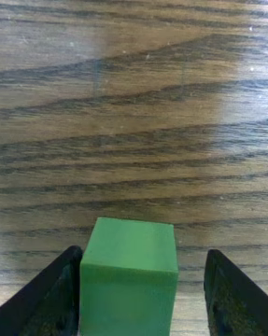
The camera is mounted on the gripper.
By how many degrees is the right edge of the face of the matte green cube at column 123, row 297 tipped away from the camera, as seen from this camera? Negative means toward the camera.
-6

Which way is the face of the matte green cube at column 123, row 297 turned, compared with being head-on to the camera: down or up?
down

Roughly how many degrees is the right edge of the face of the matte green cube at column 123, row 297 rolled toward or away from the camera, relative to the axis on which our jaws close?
3° away

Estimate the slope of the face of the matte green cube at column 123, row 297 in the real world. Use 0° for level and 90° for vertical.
4°

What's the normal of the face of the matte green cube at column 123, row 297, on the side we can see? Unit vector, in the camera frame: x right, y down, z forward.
[-0.06, 0.24, -0.97]

